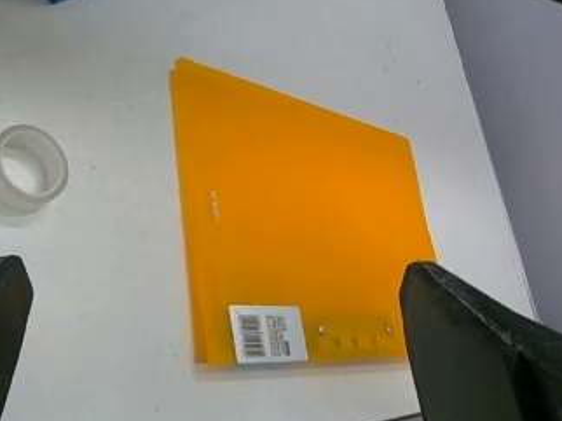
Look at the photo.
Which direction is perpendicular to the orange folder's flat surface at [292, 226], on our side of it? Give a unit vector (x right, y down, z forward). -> [0.68, -0.32, -0.65]
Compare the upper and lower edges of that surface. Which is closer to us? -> The lower edge
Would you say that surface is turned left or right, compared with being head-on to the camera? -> Right
